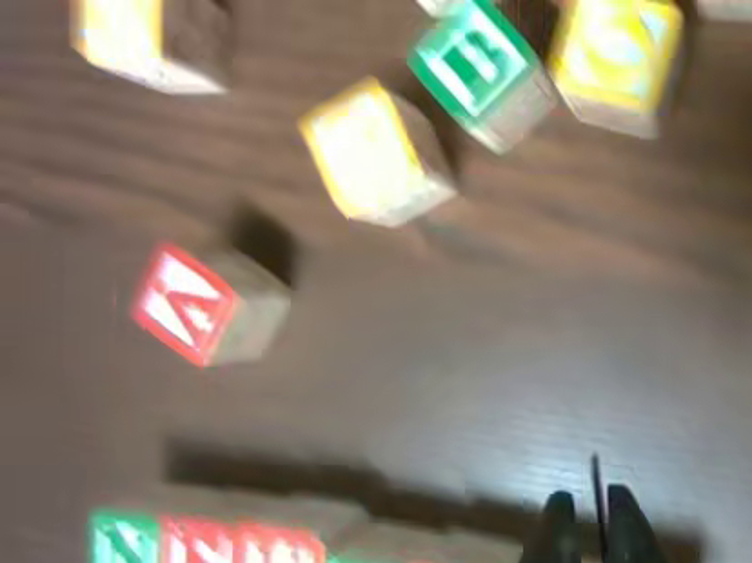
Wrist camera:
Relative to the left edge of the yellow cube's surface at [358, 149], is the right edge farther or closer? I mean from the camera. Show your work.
Normal (right, down, forward): (-0.51, 0.02, -0.86)
Result: closer
